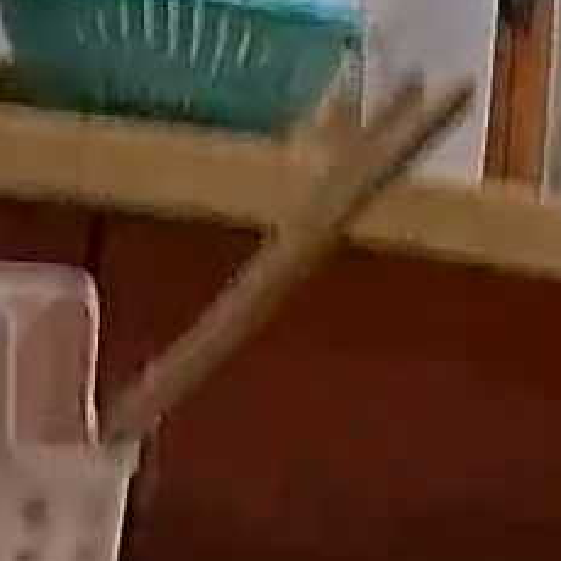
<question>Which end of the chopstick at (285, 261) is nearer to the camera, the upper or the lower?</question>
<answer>upper</answer>
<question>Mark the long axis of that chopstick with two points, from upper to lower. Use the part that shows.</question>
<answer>(457, 74) and (108, 447)</answer>
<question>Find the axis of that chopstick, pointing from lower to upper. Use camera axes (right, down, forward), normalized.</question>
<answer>x=0.68, y=-0.71, z=-0.18</answer>
